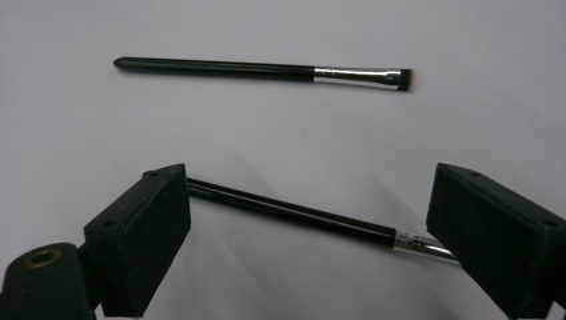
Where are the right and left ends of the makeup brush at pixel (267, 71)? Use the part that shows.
(411, 79) and (114, 64)
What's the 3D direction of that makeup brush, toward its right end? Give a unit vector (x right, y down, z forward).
x=1.00, y=0.07, z=-0.06
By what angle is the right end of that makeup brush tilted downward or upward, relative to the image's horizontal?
down by 3 degrees
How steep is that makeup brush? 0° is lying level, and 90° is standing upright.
0 degrees
